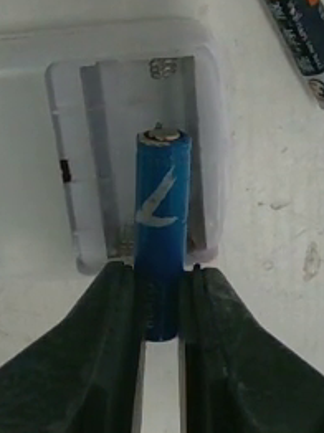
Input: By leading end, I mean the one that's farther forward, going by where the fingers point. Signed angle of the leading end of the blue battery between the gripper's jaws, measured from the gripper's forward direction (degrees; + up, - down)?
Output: 57
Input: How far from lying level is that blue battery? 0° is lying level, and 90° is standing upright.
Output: 12 degrees
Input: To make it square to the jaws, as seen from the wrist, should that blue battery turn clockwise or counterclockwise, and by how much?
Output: Turn it 3 degrees counterclockwise
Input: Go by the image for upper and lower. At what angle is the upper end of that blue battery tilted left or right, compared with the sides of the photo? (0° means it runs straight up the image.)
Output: 3 degrees right
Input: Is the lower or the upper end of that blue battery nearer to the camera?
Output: The upper end
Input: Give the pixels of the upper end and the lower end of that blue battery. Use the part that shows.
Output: (166, 126) and (156, 341)
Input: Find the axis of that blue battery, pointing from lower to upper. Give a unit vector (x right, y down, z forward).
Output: x=0.04, y=-0.94, z=-0.33
